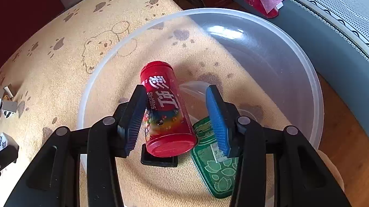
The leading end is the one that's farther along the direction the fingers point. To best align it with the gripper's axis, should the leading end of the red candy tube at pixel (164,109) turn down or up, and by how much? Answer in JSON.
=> {"turn": "down", "degrees": 17}
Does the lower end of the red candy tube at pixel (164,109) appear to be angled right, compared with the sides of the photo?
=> Yep
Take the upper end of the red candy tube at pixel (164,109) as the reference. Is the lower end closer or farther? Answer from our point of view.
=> Closer
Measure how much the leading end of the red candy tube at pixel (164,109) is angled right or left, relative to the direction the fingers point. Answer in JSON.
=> {"direction": "left", "degrees": 11}
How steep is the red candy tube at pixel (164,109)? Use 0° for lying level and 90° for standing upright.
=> 10°
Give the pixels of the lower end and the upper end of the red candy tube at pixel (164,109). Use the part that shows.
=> (173,156) and (156,61)
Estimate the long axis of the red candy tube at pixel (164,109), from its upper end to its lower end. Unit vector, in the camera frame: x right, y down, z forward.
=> x=0.22, y=0.76, z=-0.61
